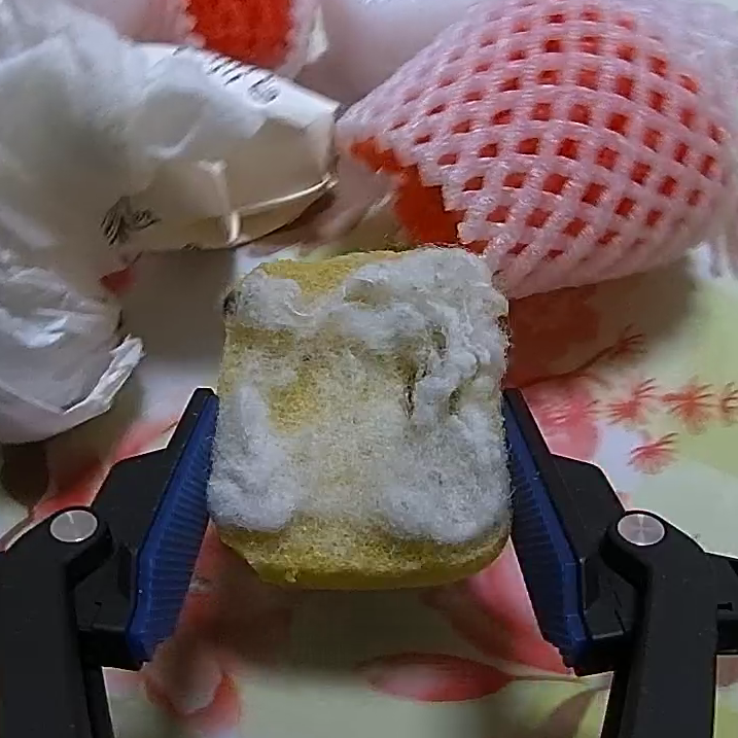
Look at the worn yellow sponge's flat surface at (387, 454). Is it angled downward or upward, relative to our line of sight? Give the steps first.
Normal (right, down, forward): x=-0.19, y=-0.31, z=-0.93
Result: up
